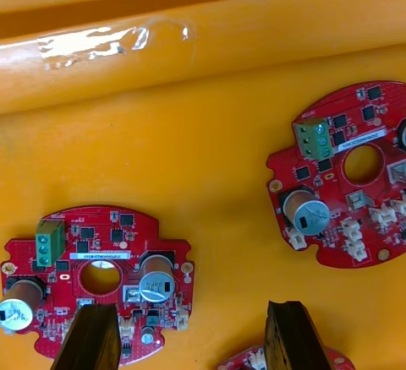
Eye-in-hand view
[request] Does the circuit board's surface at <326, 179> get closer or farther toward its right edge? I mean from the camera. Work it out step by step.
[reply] Normal (right, down, forward): (0.10, 0.30, -0.95)
Result: Farther
